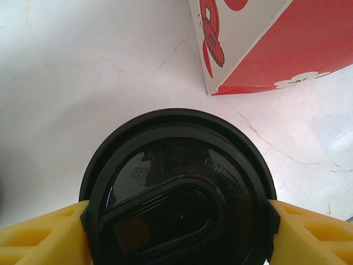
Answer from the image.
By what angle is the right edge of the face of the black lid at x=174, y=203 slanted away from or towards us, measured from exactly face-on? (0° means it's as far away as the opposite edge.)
3 degrees away
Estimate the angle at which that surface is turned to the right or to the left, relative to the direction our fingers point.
5 degrees right
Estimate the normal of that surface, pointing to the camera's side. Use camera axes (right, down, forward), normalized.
[0.05, -0.08, -1.00]
